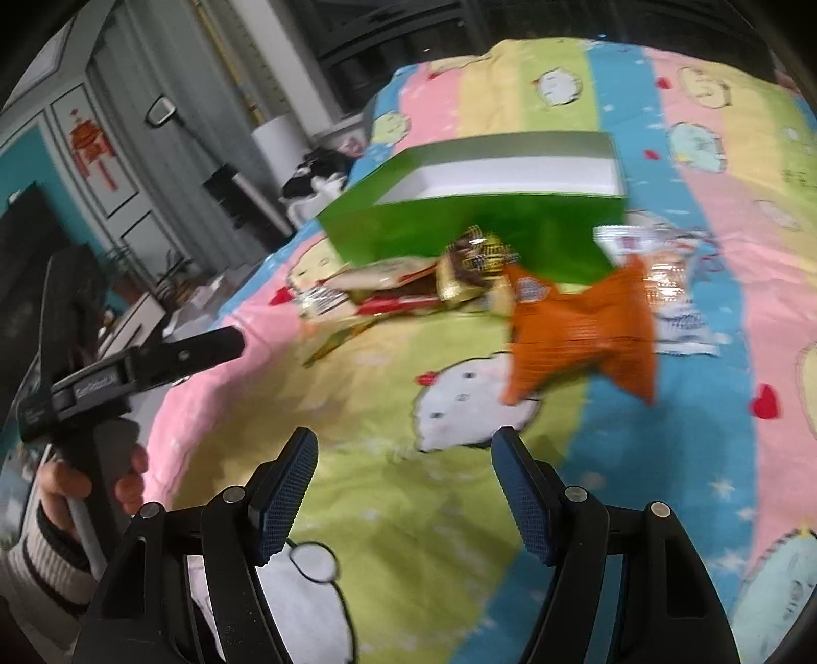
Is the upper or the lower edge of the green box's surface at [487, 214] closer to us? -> the upper edge
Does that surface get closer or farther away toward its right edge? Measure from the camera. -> closer
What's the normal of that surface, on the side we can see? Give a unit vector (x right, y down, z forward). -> [-0.46, 0.74, -0.49]
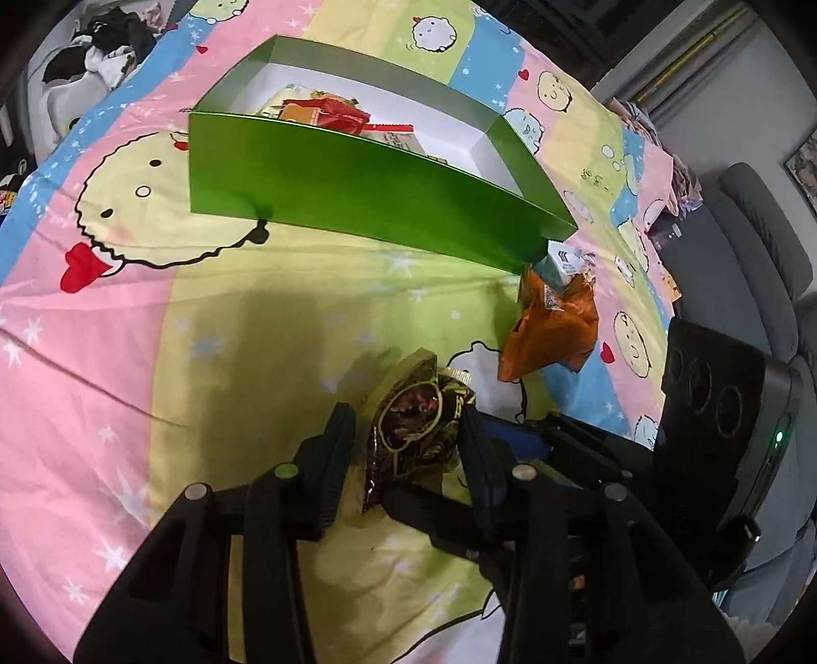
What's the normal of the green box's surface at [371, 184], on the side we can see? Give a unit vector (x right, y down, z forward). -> [0.12, 0.91, -0.40]
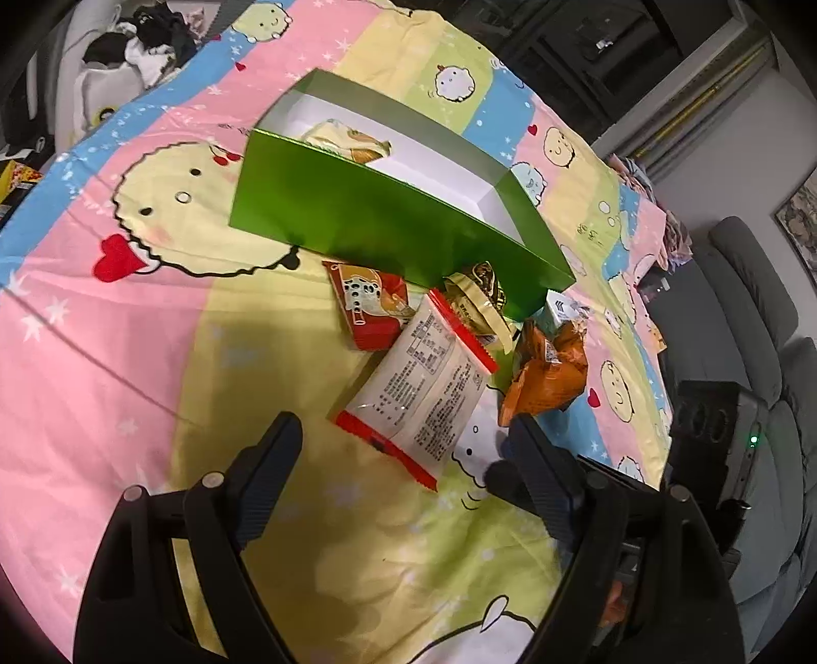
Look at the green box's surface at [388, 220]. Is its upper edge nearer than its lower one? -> yes
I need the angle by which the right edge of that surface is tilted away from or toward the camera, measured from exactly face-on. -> 2 deg away from the camera
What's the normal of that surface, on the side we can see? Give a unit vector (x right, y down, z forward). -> [0.07, 0.86, -0.51]
